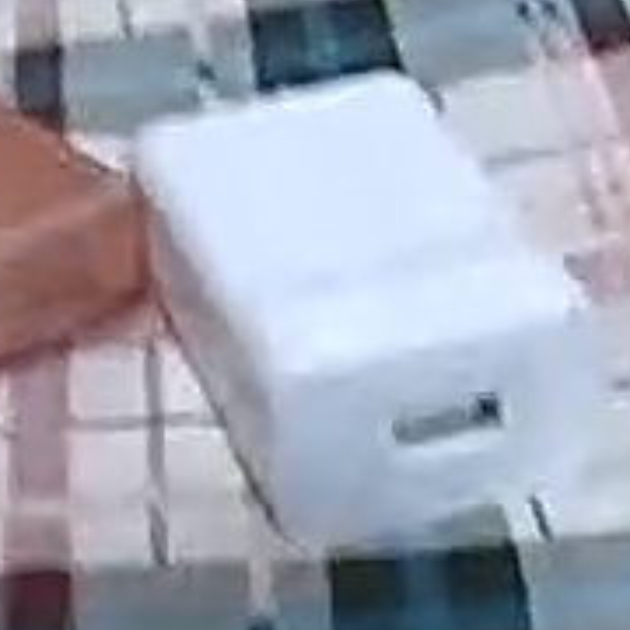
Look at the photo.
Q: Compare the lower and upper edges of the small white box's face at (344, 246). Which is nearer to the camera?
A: lower
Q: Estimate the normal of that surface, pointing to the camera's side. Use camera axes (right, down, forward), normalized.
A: (-0.03, -0.80, -0.59)
